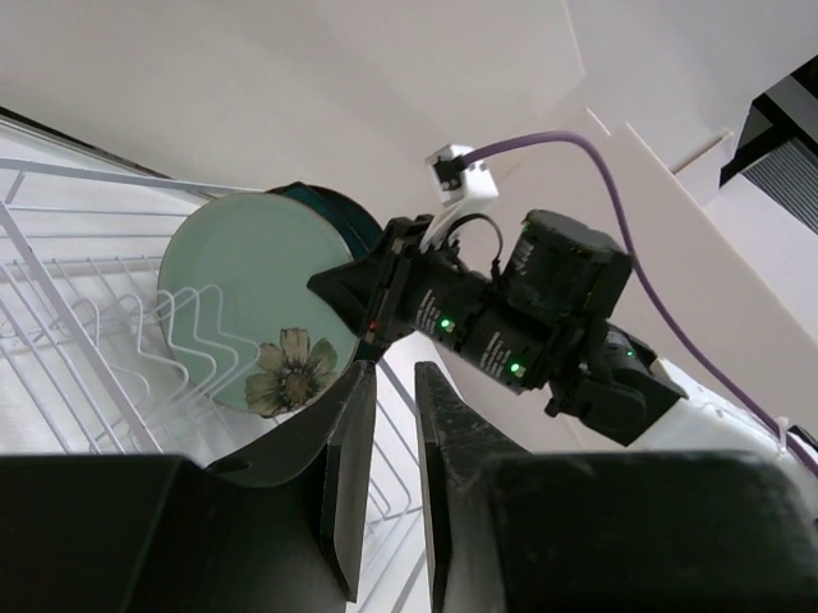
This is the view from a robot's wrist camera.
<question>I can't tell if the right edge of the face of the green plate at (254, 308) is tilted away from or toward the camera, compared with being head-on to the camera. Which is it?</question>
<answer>Toward the camera.</answer>
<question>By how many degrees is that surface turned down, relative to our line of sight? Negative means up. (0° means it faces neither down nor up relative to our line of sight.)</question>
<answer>5</answer>
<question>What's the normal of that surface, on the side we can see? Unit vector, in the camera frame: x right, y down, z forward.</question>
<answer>(-0.12, 0.07, -0.99)</answer>
